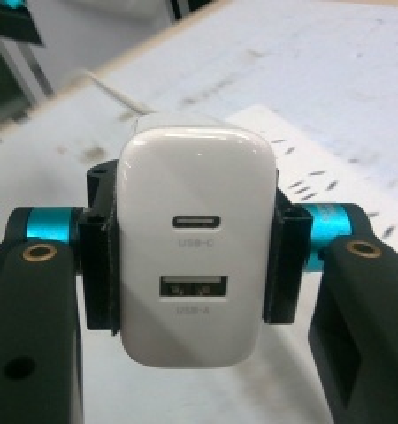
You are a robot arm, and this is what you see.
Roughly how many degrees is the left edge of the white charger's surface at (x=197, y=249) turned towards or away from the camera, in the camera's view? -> Towards the camera by 5 deg.
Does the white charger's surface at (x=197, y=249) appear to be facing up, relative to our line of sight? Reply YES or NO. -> NO
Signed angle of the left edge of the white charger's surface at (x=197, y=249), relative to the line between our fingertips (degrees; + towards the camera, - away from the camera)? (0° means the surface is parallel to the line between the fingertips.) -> -3
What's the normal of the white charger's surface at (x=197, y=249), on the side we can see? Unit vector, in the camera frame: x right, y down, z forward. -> x=0.09, y=0.24, z=-0.97
